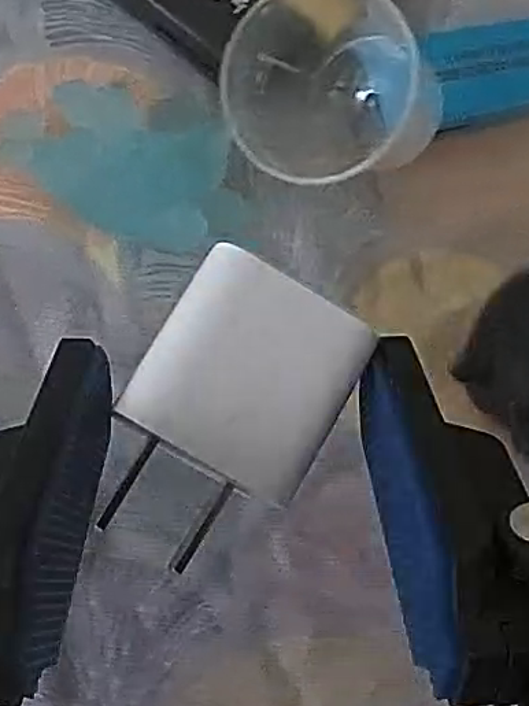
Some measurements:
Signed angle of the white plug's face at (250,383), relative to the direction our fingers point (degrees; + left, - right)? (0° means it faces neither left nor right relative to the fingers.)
-7
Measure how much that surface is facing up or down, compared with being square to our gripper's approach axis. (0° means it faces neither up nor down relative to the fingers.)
up by 35 deg
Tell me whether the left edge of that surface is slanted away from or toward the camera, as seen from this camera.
toward
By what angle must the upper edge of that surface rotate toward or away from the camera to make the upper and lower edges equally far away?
turn it toward the camera by 4 deg
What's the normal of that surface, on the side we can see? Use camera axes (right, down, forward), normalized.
[0.16, -0.10, -0.98]
